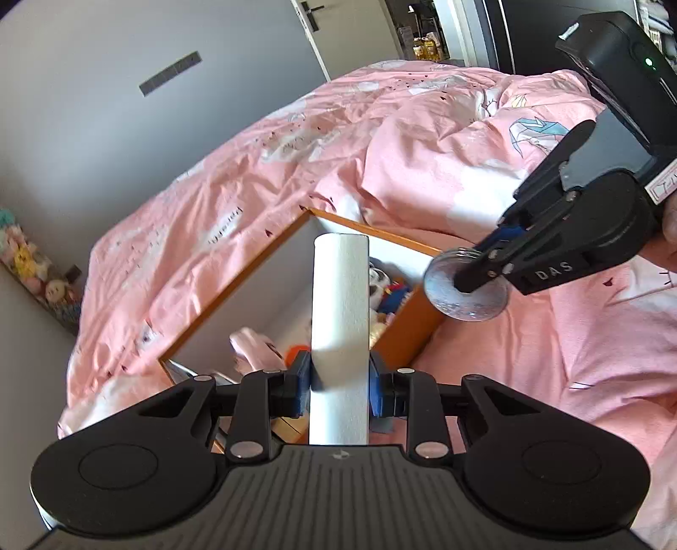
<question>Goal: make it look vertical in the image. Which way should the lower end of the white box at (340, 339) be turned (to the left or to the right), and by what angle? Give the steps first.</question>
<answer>Ends: lower (343, 445); upper (338, 233)
Result: turn it left by 2°</answer>
